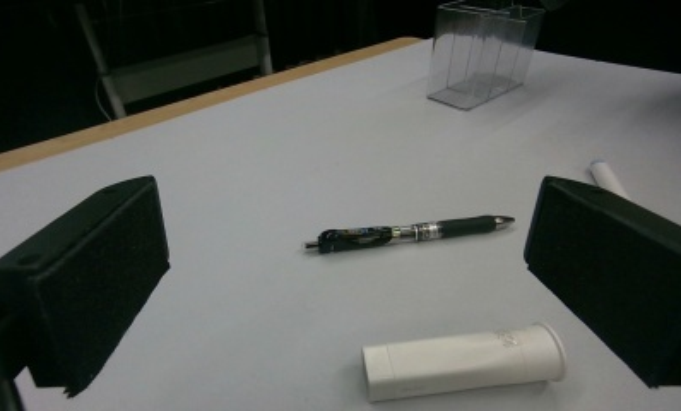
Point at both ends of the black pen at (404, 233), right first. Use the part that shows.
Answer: (514, 221) and (305, 244)
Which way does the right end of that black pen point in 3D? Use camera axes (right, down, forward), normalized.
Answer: x=0.99, y=-0.10, z=0.14
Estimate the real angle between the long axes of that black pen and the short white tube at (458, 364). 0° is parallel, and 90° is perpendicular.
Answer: 6 deg
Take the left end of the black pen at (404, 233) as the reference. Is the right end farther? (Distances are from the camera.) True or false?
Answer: True
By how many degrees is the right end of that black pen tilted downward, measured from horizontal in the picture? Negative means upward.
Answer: -6
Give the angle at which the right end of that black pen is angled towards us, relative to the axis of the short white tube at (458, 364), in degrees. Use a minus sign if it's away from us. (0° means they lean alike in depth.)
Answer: -6
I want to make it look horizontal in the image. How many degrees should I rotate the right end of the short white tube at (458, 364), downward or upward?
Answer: Turn it 6 deg down
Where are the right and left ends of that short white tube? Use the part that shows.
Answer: (564, 352) and (364, 375)
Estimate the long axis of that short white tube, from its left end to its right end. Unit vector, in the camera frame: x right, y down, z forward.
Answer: x=0.99, y=-0.12, z=0.03
